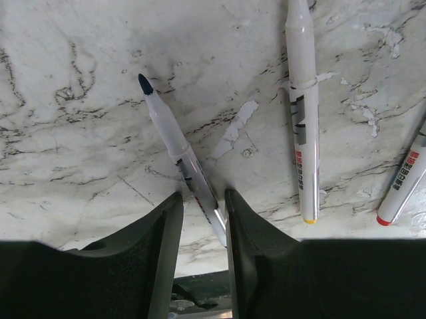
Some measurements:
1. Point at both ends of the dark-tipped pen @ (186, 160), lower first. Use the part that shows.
(231, 244) and (140, 73)
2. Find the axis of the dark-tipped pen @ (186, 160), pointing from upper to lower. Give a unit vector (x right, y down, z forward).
x=0.28, y=0.67, z=0.68
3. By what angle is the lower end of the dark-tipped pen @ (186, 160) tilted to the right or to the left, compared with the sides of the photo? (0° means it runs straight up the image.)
Right by 28°
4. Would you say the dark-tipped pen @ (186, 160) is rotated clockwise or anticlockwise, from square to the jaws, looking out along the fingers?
Anticlockwise
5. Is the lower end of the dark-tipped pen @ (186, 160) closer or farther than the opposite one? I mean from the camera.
Farther
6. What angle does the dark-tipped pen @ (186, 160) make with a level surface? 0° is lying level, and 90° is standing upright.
2°
